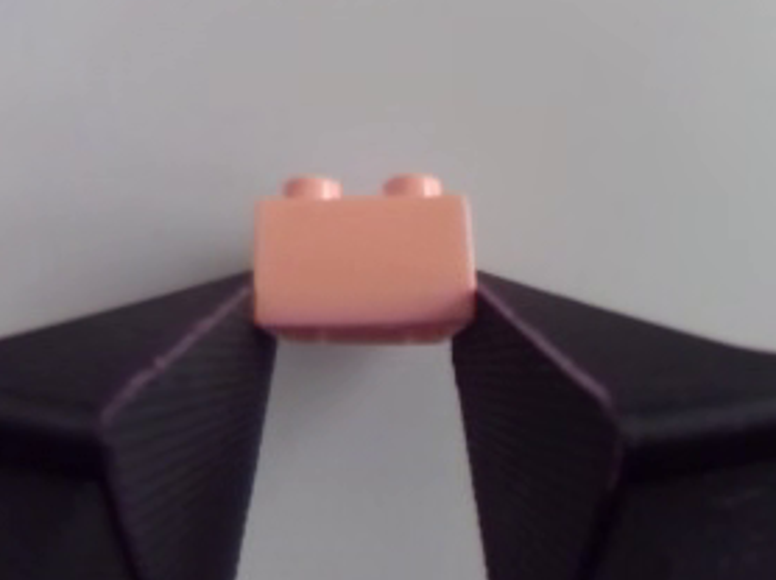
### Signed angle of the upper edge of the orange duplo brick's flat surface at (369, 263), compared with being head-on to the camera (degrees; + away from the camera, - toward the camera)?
8

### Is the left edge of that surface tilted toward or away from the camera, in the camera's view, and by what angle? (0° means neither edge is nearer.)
Away by 2 degrees

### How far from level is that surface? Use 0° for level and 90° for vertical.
7 degrees

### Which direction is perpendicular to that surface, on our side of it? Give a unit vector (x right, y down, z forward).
x=0.00, y=-0.09, z=-1.00

